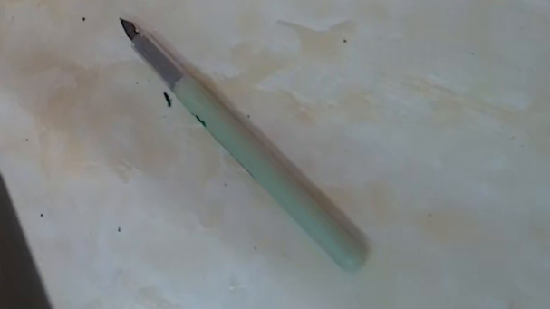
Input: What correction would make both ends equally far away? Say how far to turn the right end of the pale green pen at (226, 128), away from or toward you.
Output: Turn it 15 degrees away from me.
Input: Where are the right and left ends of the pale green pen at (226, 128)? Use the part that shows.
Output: (363, 263) and (119, 21)
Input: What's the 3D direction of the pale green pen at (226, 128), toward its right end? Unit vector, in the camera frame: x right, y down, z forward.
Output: (0.72, 0.67, -0.19)
